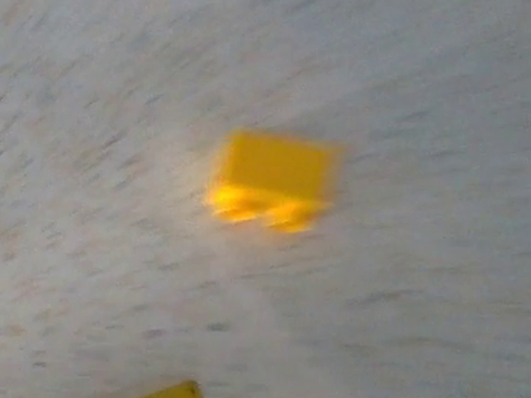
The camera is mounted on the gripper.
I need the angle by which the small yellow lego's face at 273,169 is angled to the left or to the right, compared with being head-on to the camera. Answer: Right by 10°
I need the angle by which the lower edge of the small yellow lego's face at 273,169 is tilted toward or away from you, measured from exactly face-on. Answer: Toward by 22°
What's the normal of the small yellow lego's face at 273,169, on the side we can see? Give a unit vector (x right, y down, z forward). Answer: (0.15, -0.33, -0.93)
